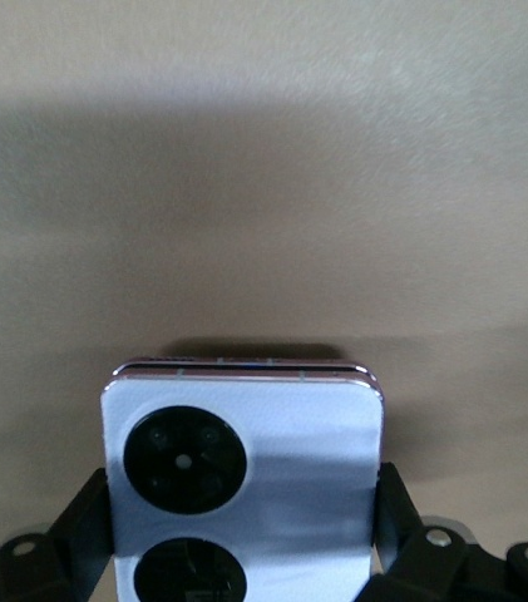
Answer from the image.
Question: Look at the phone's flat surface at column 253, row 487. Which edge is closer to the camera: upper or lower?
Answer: The upper edge

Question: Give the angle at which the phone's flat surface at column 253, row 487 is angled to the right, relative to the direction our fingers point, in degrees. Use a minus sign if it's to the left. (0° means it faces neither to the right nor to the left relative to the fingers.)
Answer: 1

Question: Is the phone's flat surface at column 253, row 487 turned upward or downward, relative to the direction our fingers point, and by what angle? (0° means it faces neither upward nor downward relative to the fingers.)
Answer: Downward by 5°

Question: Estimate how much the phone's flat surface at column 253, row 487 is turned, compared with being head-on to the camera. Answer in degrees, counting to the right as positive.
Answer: -1

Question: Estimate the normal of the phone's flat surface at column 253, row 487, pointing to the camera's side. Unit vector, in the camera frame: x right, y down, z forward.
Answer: (0.00, 0.21, -0.98)

